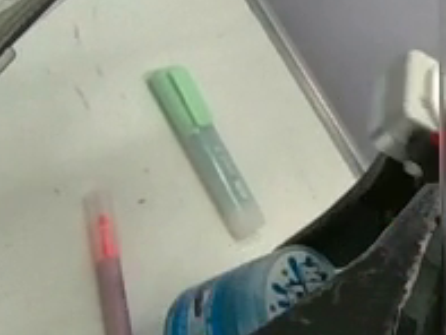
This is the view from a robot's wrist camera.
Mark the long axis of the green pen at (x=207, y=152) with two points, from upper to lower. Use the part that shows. (x=163, y=67) and (x=250, y=235)
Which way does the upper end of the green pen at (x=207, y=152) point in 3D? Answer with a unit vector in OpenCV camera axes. (-0.45, -0.89, 0.05)
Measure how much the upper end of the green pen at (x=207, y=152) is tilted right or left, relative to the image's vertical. Left by 28°.
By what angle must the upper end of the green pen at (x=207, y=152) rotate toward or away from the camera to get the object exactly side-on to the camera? Turn it toward the camera by 4°.
